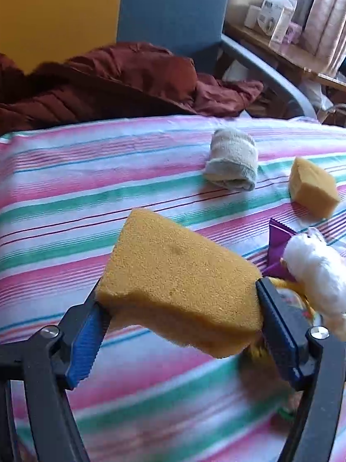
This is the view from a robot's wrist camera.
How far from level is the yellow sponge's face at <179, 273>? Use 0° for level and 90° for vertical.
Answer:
10°
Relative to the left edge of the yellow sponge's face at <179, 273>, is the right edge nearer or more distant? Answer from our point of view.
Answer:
more distant
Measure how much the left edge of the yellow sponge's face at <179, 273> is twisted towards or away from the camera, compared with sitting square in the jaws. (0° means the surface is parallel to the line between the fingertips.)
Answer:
13° towards
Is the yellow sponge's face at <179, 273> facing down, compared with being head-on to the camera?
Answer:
no
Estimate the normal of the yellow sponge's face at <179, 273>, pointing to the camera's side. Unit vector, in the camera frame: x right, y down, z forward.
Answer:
(0.20, -0.66, -0.72)
